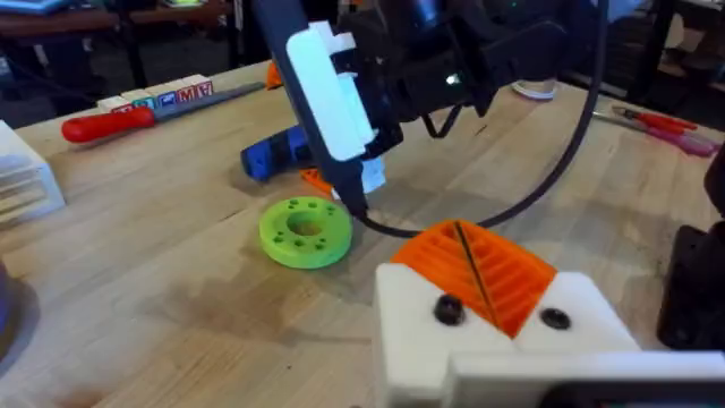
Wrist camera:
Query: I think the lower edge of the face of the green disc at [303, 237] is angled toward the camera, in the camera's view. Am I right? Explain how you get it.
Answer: Normal (right, down, forward): x=0.09, y=-0.78, z=-0.62
Result: yes
